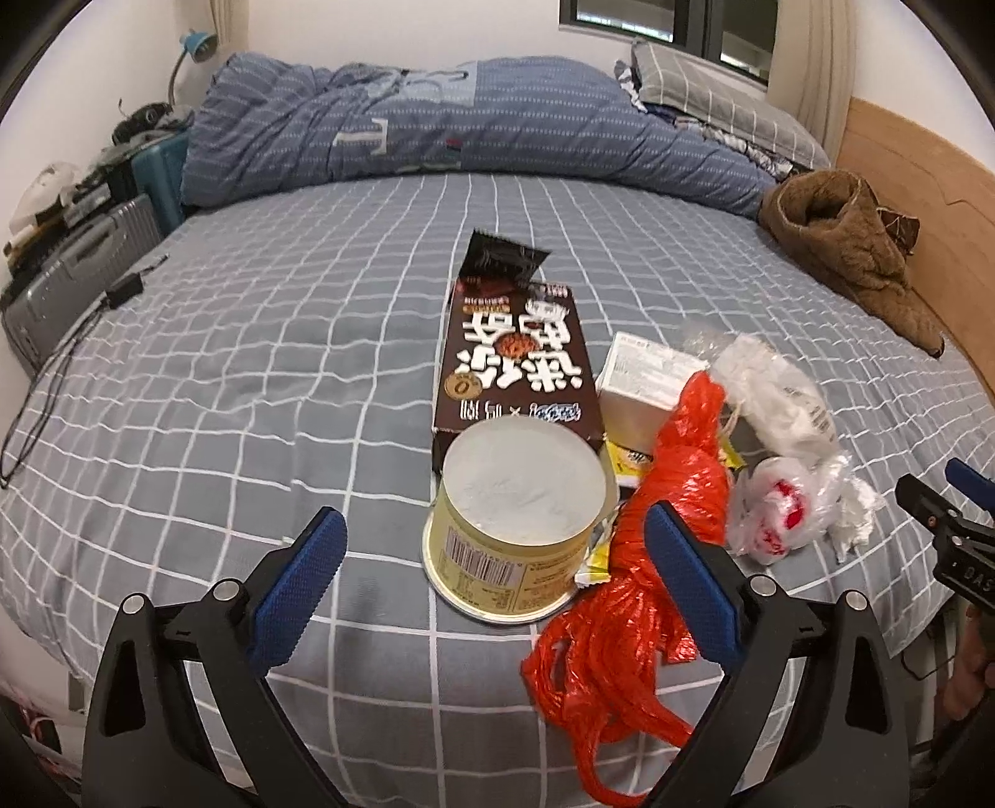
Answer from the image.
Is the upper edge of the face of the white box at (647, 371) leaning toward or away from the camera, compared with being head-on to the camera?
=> Away from the camera.
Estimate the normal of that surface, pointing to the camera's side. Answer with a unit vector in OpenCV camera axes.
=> x=0.07, y=-0.70, z=-0.72
